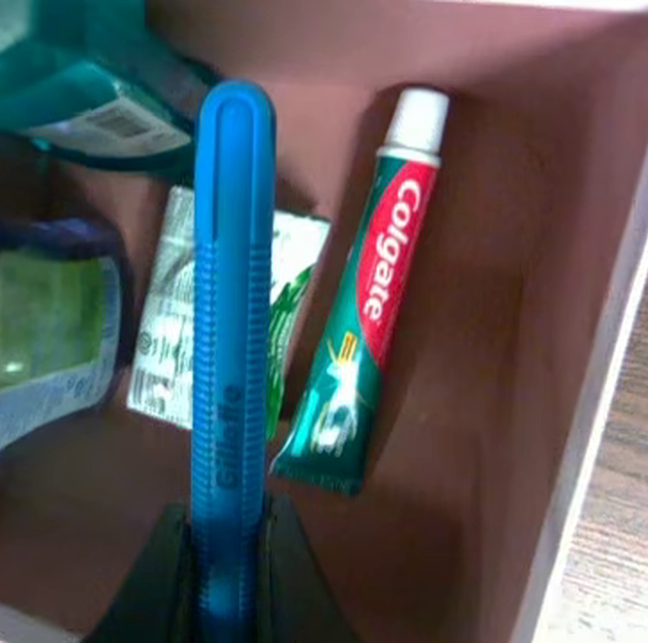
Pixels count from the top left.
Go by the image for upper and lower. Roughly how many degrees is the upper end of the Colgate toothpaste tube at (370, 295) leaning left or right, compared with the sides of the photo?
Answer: 16 degrees right.
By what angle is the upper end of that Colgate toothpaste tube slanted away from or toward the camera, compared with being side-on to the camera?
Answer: 1 degree toward the camera.
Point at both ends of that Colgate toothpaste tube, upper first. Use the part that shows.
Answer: (429, 89) and (314, 488)
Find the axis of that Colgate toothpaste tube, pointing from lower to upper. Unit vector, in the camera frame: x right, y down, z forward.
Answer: x=0.26, y=-0.96, z=-0.08
